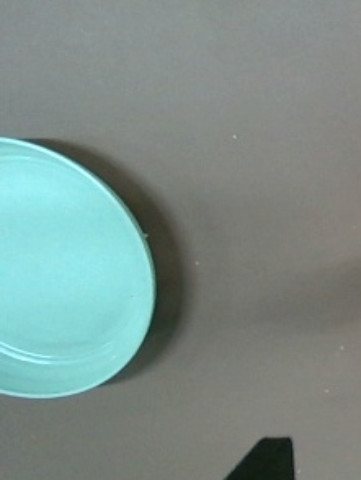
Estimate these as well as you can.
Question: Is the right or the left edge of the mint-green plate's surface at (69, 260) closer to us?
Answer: right

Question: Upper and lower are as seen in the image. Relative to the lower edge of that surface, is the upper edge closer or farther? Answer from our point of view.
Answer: closer

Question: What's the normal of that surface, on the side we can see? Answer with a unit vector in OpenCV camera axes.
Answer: x=-0.50, y=0.29, z=-0.82

